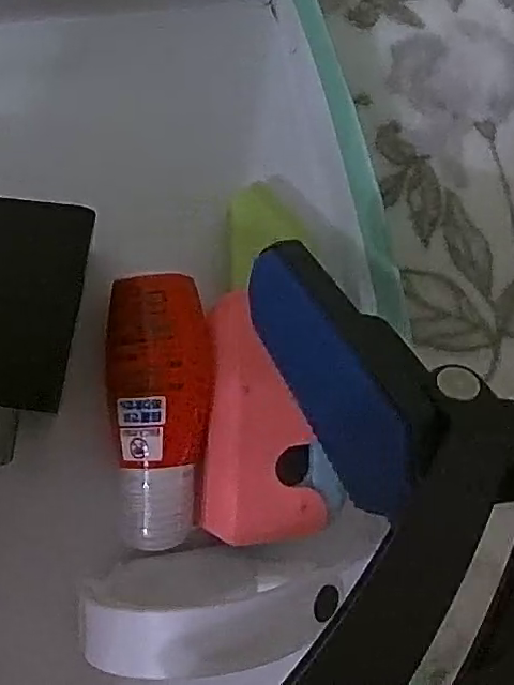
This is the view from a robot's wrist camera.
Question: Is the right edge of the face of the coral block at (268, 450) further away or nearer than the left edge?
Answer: Further away

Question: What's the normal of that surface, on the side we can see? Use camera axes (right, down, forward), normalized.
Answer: [0.25, -0.14, -0.96]

